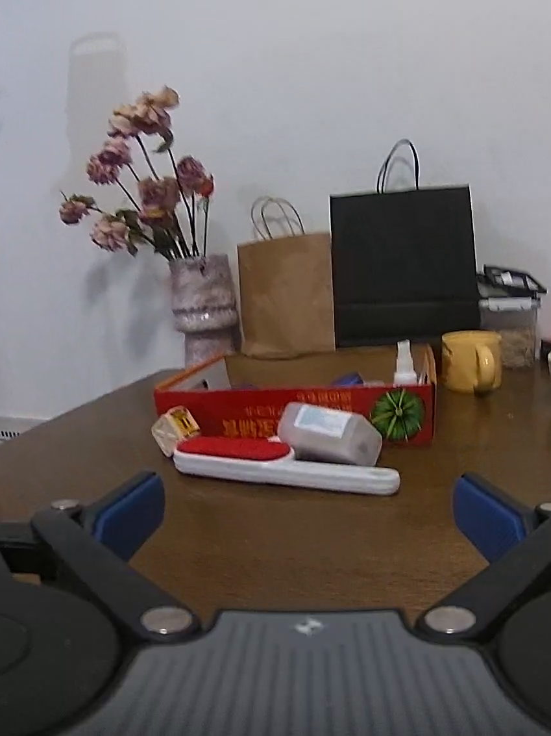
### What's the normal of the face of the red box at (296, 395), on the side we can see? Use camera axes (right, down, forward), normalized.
x=-0.27, y=0.25, z=-0.93

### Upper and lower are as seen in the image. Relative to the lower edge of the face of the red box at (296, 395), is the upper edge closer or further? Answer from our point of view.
Closer.

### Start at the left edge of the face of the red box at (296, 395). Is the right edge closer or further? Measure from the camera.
Closer.

